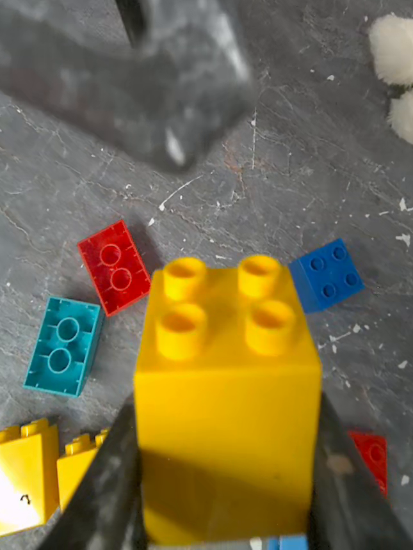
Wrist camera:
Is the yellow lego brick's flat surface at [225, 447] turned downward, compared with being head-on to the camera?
Yes.
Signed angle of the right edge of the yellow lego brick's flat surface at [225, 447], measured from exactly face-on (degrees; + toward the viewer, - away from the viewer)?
1
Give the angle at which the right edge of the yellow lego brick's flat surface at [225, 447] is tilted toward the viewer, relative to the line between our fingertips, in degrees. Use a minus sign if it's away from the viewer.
-1
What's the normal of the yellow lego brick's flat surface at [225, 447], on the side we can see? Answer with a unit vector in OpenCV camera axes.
x=-0.06, y=0.43, z=-0.90
